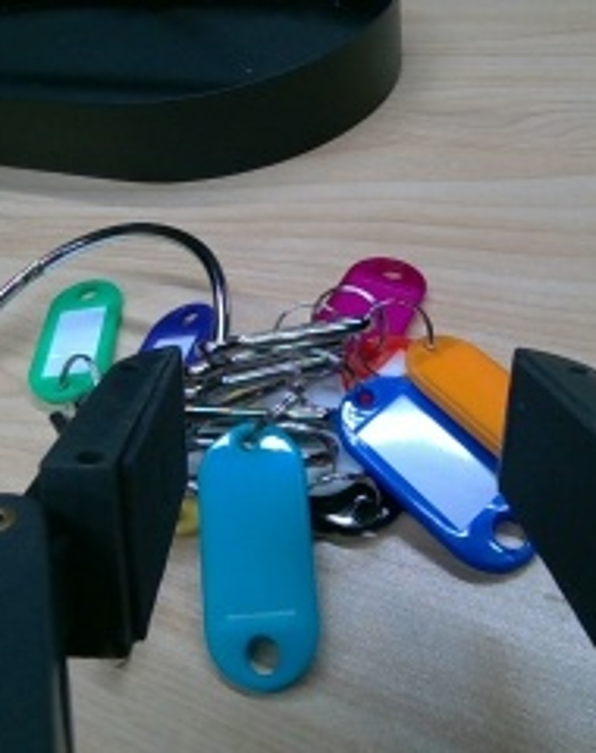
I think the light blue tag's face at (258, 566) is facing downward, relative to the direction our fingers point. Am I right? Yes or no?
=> No.
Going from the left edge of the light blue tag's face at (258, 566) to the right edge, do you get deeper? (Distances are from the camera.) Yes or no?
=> No.
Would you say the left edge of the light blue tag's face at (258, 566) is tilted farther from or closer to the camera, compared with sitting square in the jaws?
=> Farther.
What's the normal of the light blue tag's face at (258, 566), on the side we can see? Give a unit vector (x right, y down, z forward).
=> [-0.19, -0.26, -0.95]
